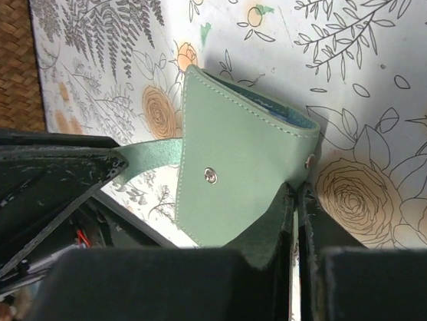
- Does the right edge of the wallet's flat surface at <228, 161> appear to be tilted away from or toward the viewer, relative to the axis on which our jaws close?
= Toward the viewer.
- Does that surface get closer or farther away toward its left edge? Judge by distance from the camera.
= Farther away.
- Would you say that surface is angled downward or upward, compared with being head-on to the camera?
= Downward.
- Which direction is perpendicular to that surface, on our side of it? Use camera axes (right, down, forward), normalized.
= x=-0.76, y=0.29, z=-0.58
